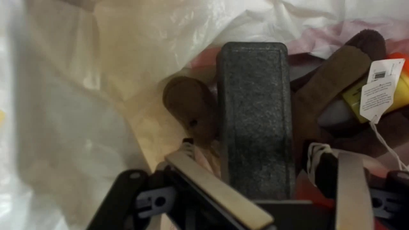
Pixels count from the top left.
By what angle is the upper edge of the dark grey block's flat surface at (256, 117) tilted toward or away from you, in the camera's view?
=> 5 deg away from me
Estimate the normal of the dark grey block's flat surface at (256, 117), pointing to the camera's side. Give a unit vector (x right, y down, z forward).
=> x=0.05, y=-0.10, z=-0.99
